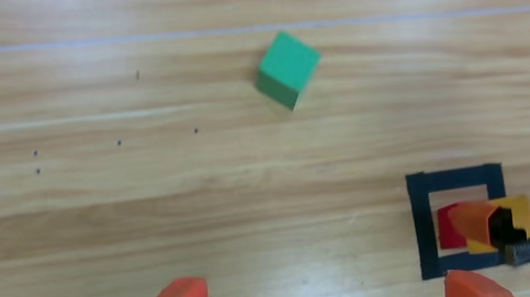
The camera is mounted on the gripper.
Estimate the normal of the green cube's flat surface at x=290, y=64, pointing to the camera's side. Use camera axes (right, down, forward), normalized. x=0.07, y=-0.30, z=-0.95
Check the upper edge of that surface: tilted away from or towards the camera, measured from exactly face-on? Away from the camera
